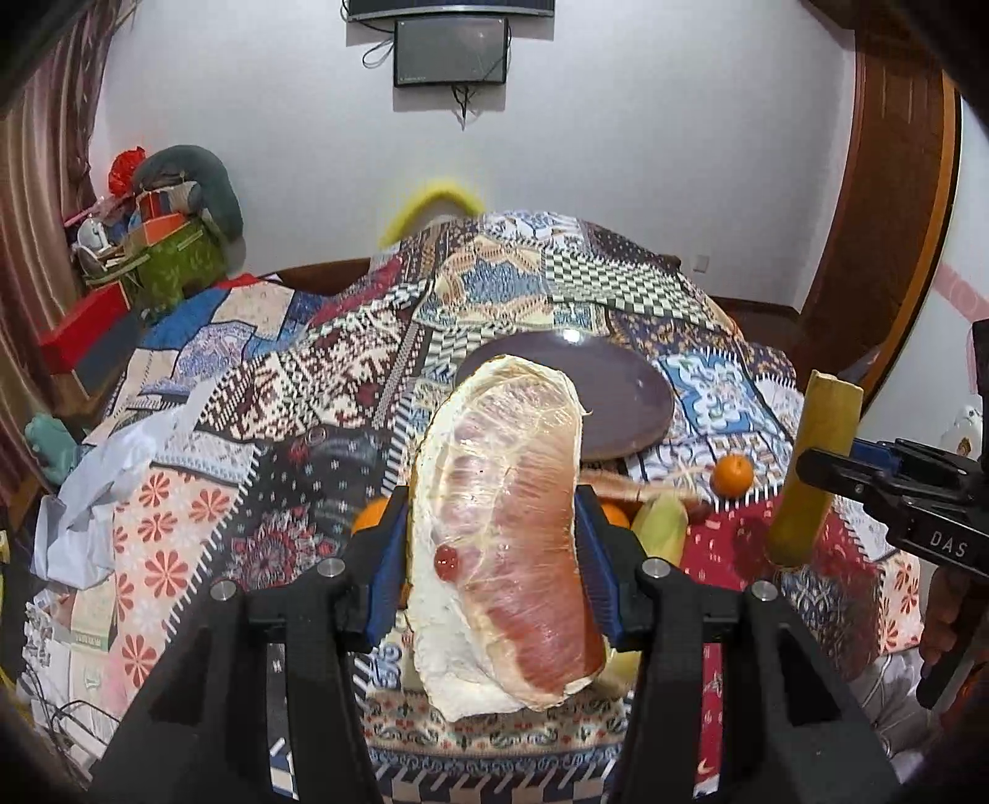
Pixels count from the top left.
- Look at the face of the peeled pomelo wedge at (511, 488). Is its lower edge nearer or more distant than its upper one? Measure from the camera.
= Nearer
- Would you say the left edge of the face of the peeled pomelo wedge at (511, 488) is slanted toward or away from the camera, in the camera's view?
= Toward
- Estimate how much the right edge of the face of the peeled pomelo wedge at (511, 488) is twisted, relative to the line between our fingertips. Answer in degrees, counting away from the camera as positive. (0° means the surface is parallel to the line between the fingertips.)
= 10
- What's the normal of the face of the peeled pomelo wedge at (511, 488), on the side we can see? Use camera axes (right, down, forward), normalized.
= (0.19, -0.56, -0.81)
